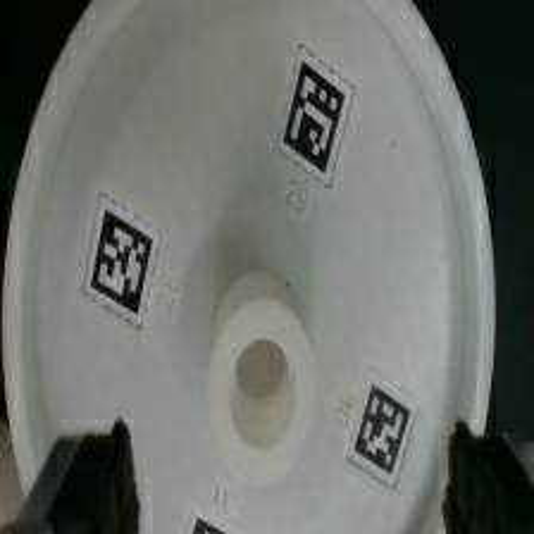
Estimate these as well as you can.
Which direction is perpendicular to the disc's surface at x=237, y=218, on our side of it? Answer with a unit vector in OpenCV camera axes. x=0.09, y=0.25, z=-0.96
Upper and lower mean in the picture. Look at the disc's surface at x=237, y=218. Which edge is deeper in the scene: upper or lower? Lower.
